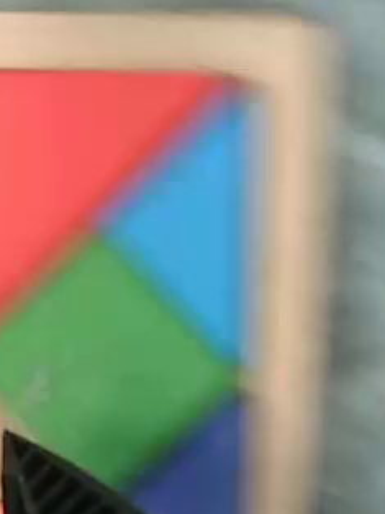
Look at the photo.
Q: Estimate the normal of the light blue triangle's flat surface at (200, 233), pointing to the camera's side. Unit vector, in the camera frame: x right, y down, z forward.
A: x=0.14, y=-0.06, z=-0.99
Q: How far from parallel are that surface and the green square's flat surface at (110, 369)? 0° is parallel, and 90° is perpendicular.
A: 2 deg
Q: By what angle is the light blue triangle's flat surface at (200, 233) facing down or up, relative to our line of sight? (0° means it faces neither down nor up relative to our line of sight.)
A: up by 5 deg
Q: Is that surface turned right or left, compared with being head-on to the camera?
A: right
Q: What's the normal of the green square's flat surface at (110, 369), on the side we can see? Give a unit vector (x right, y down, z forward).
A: x=0.11, y=-0.05, z=-0.99
